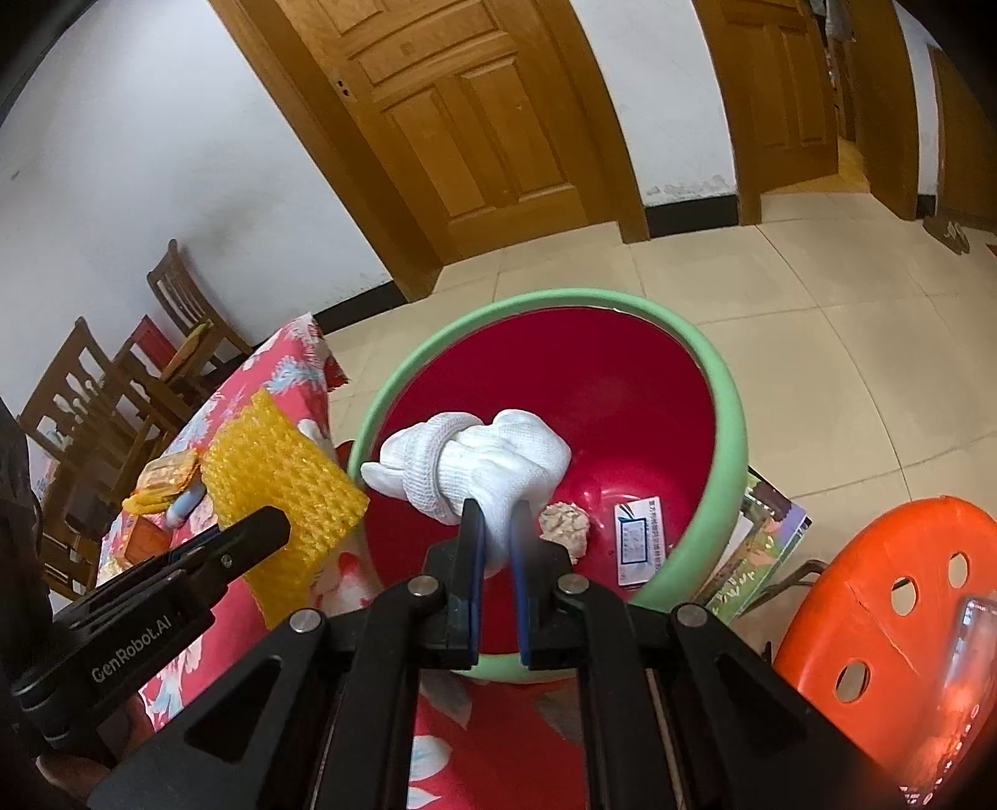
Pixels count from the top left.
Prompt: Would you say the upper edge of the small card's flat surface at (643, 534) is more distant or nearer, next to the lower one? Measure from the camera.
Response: More distant.

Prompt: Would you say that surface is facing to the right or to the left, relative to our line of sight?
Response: Left.

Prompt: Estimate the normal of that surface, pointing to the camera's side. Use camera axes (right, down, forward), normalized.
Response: x=-0.48, y=-0.59, z=-0.65

